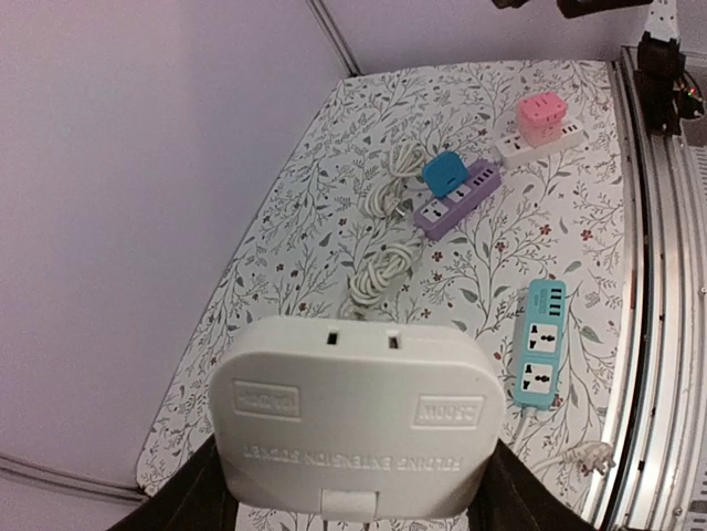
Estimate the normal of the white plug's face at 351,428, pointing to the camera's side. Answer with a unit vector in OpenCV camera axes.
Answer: x=-0.04, y=0.26, z=-0.97
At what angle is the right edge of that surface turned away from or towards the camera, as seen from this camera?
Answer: 3 degrees towards the camera
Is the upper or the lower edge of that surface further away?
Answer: the lower edge
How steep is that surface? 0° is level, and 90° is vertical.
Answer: 51 degrees
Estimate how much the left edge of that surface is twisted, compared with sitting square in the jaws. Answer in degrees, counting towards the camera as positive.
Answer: -2
